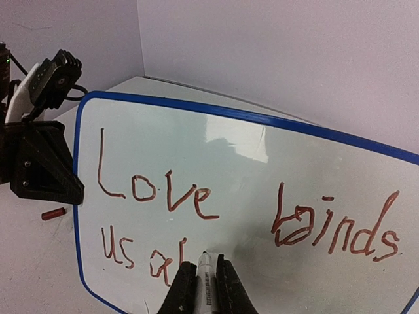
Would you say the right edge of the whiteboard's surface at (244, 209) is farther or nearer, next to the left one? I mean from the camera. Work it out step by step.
Normal (right, down, forward): x=-0.31, y=0.11, z=-0.94
Result: Nearer.
